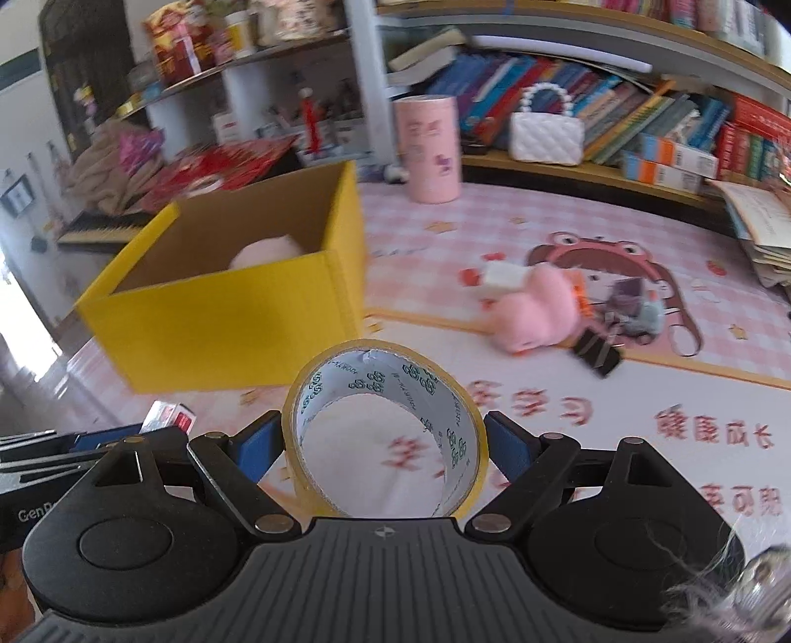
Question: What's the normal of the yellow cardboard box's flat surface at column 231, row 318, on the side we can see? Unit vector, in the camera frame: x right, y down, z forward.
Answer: x=0.04, y=0.66, z=-0.75

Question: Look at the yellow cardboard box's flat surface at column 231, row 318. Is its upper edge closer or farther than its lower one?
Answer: Closer

